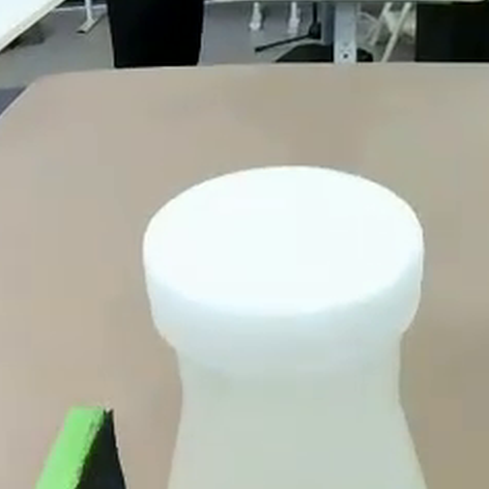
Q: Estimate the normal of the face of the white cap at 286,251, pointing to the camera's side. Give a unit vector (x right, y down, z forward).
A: x=-0.09, y=-0.83, z=-0.55
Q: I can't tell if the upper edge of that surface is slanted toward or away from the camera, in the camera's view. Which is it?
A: away
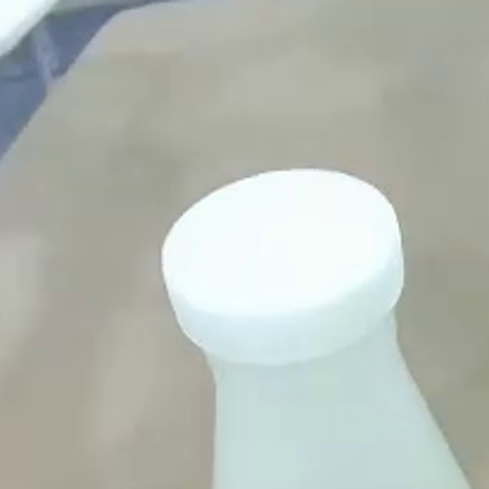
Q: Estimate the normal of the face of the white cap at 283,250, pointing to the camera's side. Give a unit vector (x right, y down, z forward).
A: x=-0.23, y=-0.78, z=-0.59
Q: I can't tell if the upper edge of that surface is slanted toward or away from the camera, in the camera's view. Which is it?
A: away
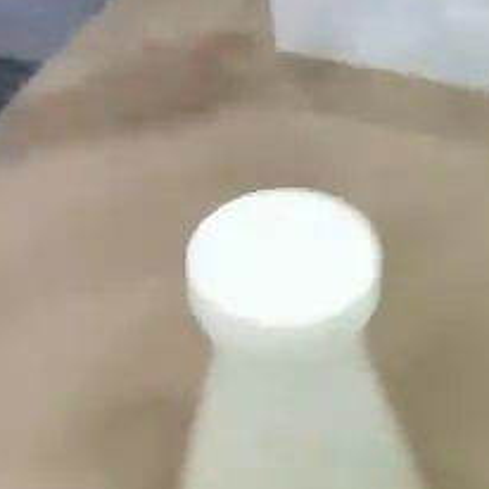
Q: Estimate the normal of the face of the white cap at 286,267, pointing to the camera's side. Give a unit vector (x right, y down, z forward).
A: x=-0.09, y=-0.72, z=-0.69
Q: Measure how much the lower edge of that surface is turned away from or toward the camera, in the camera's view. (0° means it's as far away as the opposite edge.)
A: toward by 44 deg
